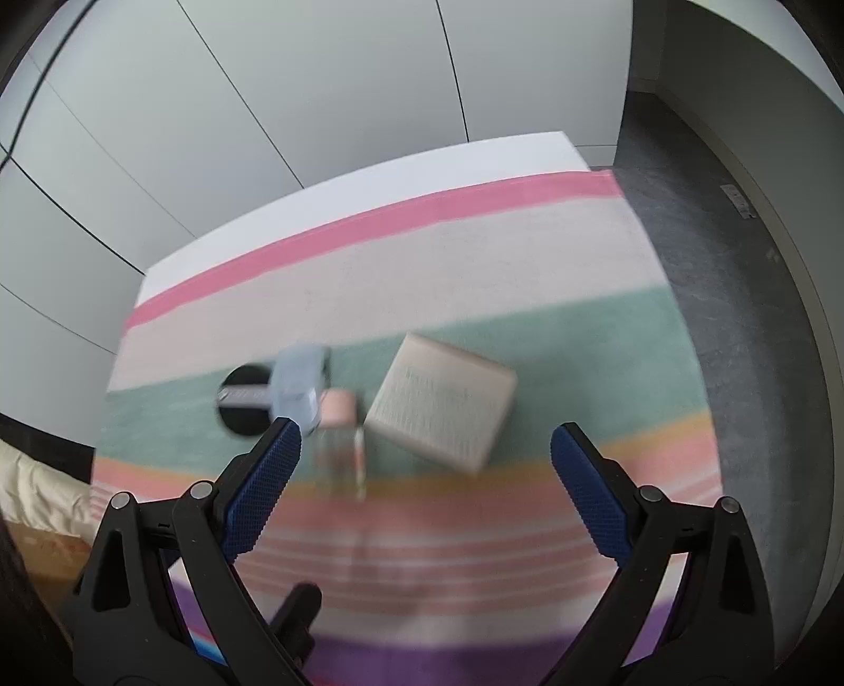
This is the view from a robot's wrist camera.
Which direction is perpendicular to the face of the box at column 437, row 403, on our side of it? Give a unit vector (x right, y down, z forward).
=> x=-0.26, y=-0.31, z=-0.91
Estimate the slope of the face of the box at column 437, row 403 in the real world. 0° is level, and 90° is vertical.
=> 3°
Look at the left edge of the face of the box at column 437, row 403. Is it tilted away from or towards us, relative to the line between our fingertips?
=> away
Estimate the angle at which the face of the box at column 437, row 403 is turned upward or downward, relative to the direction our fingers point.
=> 35° up
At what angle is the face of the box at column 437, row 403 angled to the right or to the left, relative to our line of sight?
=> 13° left
